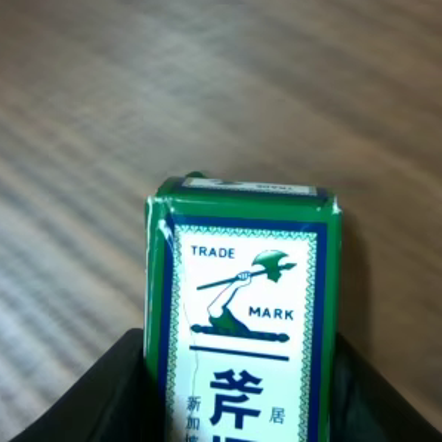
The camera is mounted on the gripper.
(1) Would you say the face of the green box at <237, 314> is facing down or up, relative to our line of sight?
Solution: down
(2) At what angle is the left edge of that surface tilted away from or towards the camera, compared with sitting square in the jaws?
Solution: 4° away
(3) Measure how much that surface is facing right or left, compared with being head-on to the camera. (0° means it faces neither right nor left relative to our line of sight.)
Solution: 4° left
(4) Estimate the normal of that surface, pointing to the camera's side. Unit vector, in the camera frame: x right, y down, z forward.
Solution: [-0.11, 0.08, -0.99]
